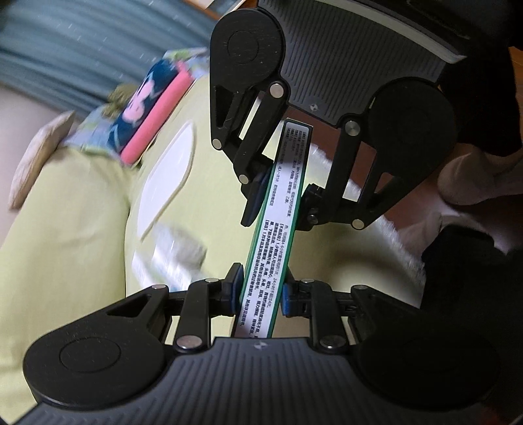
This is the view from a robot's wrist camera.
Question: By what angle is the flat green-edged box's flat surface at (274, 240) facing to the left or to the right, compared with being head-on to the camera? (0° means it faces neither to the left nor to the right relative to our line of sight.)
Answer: To the right by 5°

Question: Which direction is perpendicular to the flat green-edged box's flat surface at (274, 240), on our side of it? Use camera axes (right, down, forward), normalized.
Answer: [0.04, -0.25, -0.97]

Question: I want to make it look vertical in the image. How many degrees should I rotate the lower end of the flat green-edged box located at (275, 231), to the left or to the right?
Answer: Turn it to the right by 12°

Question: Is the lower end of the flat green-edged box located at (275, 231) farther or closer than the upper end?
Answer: Closer

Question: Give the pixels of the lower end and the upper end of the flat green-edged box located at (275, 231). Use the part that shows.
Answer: (251, 340) and (296, 120)

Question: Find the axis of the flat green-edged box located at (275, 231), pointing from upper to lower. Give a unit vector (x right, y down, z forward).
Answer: [-0.21, 0.95, -0.25]

